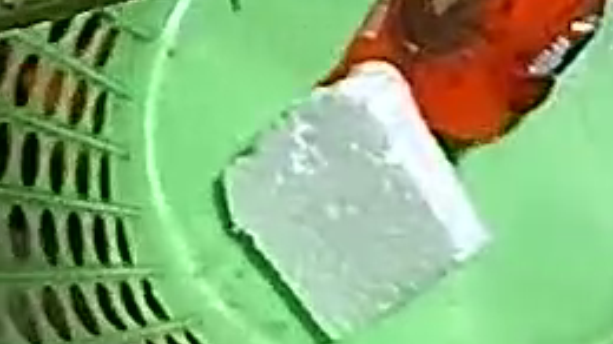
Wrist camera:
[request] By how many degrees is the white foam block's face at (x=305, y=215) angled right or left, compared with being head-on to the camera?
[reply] 37 degrees left
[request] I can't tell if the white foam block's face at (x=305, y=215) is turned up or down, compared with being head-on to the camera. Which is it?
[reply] down
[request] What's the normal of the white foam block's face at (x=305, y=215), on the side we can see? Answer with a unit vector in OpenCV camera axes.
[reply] x=-0.54, y=0.40, z=-0.74
